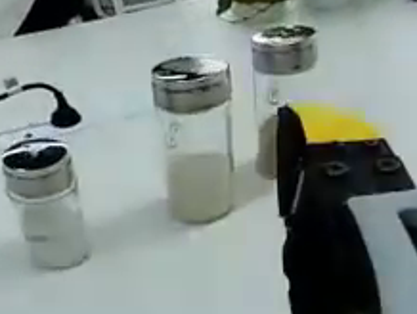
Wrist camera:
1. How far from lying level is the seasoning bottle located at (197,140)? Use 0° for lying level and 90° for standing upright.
89 degrees
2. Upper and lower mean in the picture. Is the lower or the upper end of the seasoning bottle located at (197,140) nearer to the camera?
the upper end
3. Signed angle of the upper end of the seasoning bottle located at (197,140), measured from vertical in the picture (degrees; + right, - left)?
-3
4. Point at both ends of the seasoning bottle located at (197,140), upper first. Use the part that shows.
(191,56) and (200,223)
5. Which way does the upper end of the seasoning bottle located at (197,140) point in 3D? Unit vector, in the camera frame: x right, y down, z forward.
x=-0.05, y=-0.85, z=-0.53
